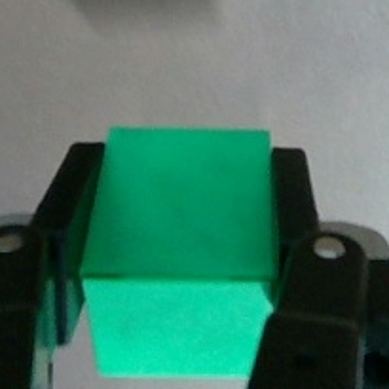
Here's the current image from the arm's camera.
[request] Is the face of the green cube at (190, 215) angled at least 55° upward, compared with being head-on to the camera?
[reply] no
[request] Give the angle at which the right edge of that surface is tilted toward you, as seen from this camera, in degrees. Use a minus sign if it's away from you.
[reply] 1
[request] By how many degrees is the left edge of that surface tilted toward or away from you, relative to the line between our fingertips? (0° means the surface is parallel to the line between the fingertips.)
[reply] 2° toward
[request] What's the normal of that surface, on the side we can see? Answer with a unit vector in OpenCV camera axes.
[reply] [-0.01, -0.62, -0.79]
